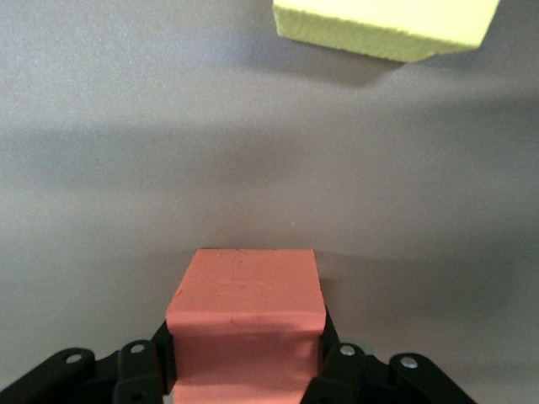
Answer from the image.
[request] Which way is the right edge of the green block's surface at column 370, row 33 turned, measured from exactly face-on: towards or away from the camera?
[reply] towards the camera
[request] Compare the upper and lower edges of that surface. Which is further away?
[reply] the lower edge
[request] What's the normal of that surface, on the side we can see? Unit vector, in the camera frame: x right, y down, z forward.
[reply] [-0.18, 0.93, 0.33]
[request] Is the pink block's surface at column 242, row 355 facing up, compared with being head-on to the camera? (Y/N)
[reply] N
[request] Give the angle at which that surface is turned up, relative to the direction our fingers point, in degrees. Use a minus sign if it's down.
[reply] -12
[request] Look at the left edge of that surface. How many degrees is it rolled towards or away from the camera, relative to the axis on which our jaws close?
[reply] away from the camera by 1°
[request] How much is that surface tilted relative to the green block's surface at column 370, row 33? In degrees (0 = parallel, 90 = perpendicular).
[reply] 88°
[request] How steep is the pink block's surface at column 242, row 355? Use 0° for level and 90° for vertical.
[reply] 3°
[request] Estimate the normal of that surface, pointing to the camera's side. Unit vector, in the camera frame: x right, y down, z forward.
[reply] [-0.02, 0.29, -0.96]
